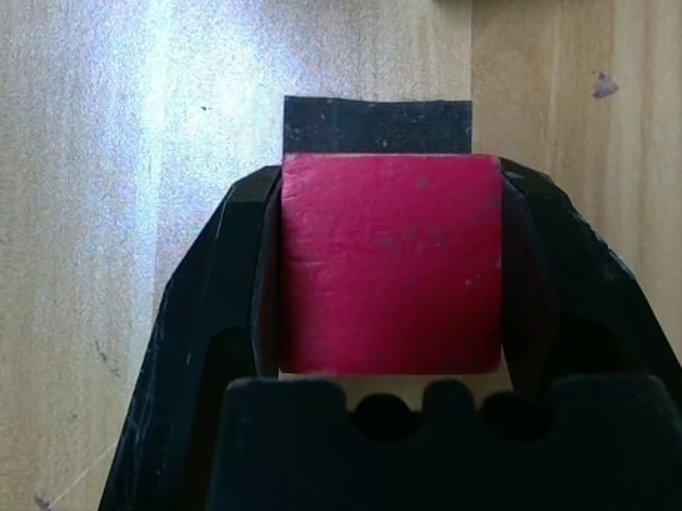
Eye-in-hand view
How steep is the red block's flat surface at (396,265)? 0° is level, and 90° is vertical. 2 degrees.
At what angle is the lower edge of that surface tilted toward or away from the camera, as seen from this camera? Away by 7 degrees.
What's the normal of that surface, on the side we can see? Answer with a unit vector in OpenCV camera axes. [0.01, 0.11, -0.99]
